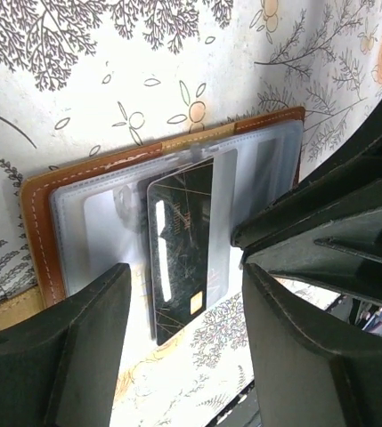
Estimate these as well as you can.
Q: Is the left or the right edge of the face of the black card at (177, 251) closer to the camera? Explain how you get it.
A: Normal (right, down, forward): x=0.66, y=0.37, z=-0.65
Result: Left.
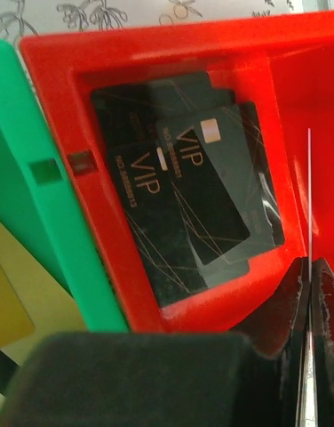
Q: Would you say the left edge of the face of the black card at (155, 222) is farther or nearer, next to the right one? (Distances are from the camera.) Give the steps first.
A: Normal (right, down, forward): x=0.23, y=0.16, z=-0.96
Result: Nearer.
